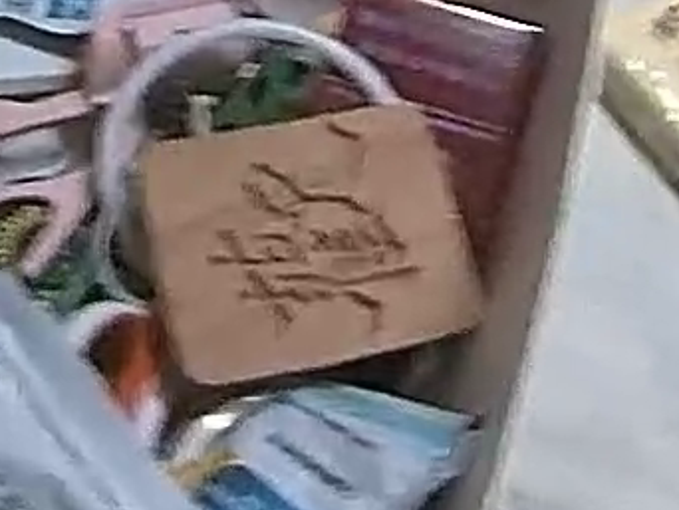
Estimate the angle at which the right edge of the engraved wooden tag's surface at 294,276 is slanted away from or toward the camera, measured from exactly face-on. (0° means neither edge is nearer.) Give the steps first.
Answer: Normal (right, down, forward): [0.15, -0.17, -0.97]
Result: 7° away from the camera.
